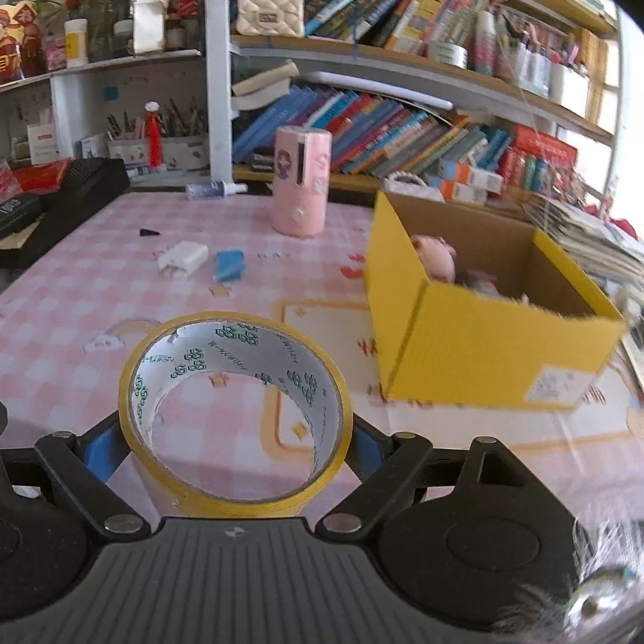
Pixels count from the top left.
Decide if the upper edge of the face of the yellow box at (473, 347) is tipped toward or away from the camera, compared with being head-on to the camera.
Toward

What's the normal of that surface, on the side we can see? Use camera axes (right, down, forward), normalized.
(-0.02, 0.61, -0.79)

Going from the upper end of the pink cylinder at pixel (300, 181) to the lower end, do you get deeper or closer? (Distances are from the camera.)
Deeper

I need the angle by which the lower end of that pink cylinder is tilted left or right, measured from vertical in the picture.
1 degree left

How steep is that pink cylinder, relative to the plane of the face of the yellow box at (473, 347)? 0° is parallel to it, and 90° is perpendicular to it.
2 degrees

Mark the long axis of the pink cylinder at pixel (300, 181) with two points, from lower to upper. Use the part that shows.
(298, 237) and (300, 126)

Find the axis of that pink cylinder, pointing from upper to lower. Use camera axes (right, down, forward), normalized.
(-0.10, 0.81, 0.57)

